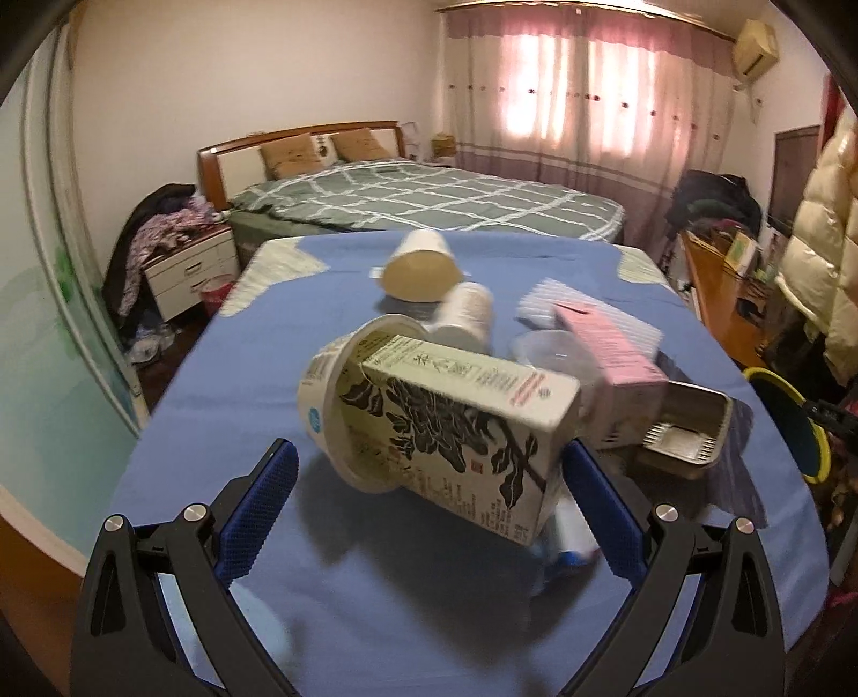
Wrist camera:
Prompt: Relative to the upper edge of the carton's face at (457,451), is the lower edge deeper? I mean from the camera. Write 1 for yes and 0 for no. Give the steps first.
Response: Normal (right, down, forward): (-0.58, 0.29, -0.76)
Result: 1

